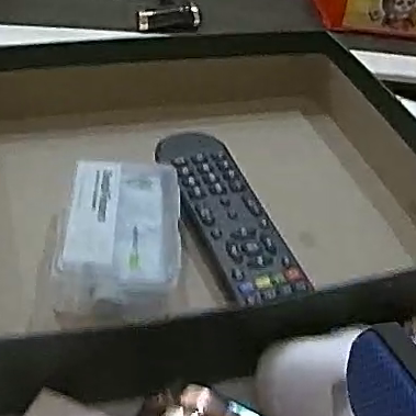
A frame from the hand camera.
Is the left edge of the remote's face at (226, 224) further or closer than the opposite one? closer
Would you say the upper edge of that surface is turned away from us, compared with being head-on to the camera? yes
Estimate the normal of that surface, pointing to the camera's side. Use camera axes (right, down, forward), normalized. (0.16, -0.70, -0.69)
